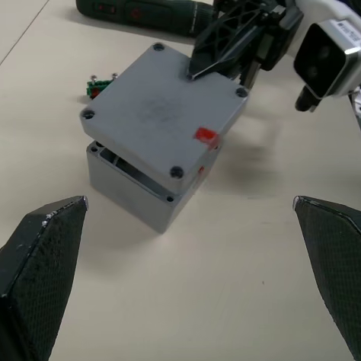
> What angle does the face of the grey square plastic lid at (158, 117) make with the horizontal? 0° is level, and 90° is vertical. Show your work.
Normal (right, down, forward): [0.09, -0.48, -0.87]
Up: [0.16, -0.57, -0.80]
Result: 8°
